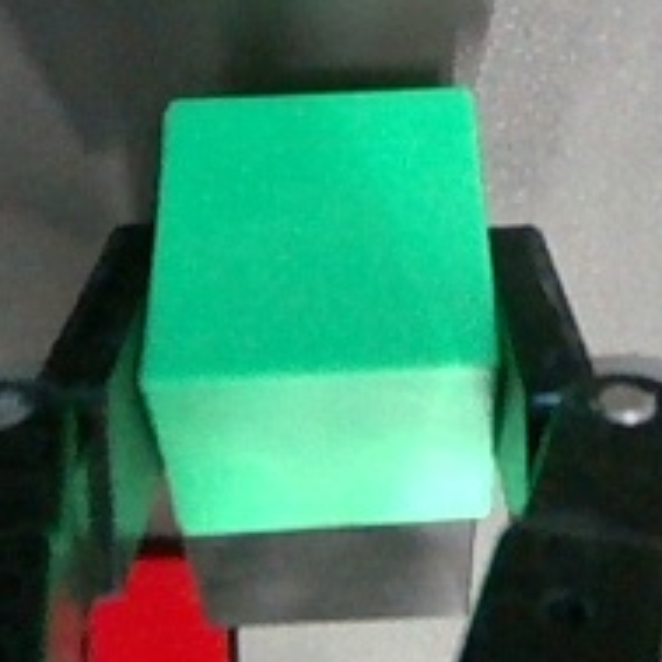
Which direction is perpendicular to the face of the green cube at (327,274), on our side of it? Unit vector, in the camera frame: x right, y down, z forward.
(-0.06, -0.49, -0.87)
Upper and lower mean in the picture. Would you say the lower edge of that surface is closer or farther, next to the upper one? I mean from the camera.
Closer
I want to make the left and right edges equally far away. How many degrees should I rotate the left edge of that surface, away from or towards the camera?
Turn it towards the camera by 4 deg
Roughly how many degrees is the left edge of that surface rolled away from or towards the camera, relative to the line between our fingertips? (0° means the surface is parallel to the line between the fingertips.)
0 deg
